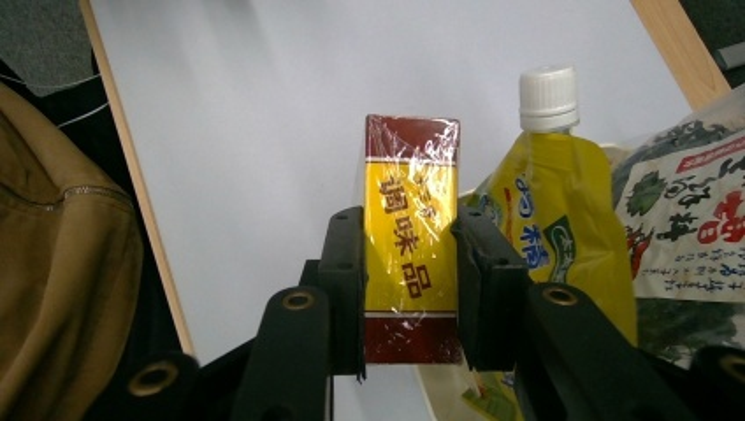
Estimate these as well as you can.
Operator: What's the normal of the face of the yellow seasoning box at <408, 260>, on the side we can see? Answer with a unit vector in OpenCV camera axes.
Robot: x=0.03, y=-0.07, z=-1.00
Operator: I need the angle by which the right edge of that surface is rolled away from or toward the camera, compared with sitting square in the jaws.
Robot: 1 degree away
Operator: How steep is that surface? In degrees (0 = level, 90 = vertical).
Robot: 8 degrees
